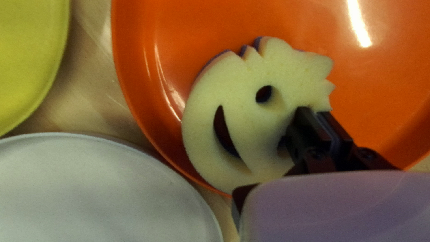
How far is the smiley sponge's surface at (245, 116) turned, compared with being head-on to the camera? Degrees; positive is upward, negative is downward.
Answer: -17
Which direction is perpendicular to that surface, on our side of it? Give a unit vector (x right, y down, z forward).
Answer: x=-0.01, y=0.31, z=-0.95
